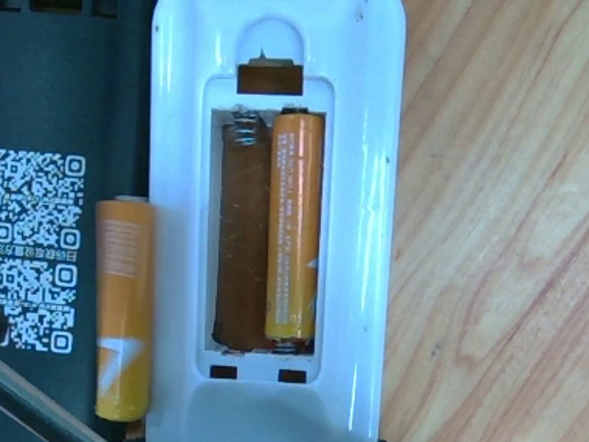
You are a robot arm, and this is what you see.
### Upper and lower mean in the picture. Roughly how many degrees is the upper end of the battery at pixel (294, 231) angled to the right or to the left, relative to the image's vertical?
2° right

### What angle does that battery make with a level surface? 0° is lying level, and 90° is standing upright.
1°

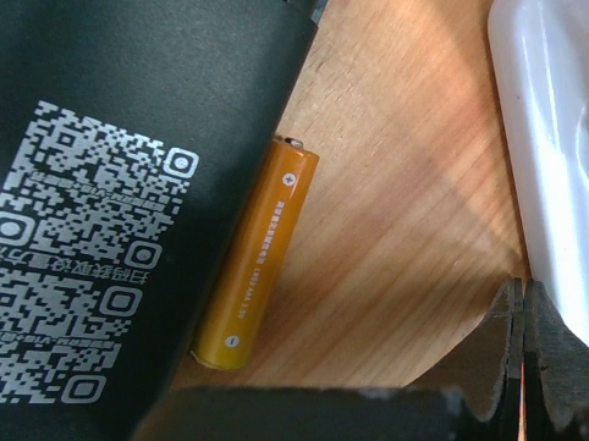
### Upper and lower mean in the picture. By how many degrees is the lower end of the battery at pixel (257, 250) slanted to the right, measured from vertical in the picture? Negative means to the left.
-20

